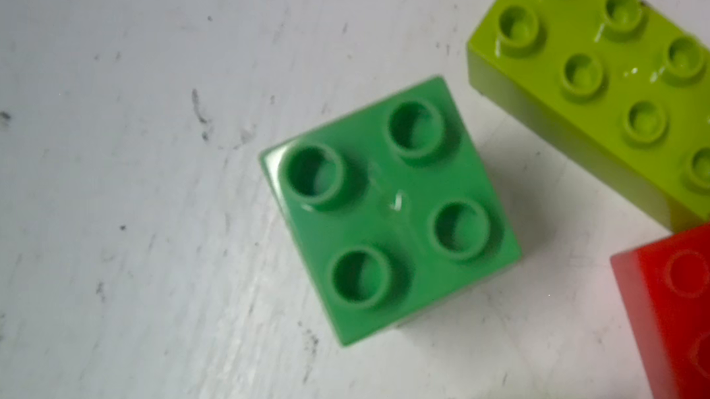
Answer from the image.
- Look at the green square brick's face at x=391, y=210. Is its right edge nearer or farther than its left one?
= Nearer
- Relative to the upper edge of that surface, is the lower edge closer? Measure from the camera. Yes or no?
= Yes
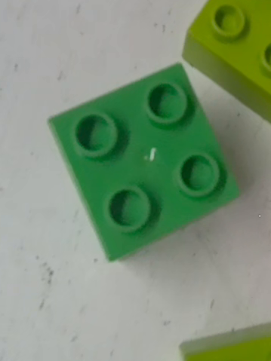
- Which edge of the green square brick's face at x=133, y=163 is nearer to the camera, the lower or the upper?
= Lower
